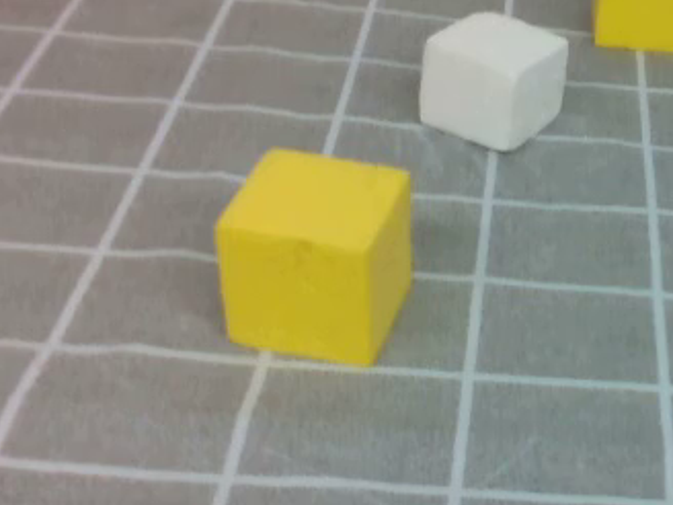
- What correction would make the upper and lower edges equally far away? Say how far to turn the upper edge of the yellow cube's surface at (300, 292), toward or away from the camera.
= Turn it 40 degrees away from the camera
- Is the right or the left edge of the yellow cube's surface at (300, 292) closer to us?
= Right
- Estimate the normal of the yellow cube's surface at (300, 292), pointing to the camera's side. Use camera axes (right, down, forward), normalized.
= (-0.27, 0.59, -0.76)
